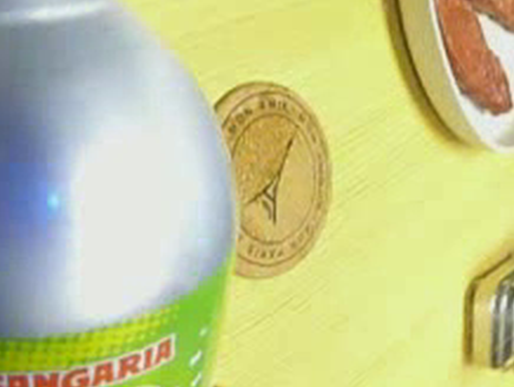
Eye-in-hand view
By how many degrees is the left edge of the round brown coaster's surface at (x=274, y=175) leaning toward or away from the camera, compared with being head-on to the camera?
49° toward

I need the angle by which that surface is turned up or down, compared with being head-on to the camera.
4° up

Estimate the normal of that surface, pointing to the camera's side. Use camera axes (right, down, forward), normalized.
x=0.73, y=-0.02, z=-0.68

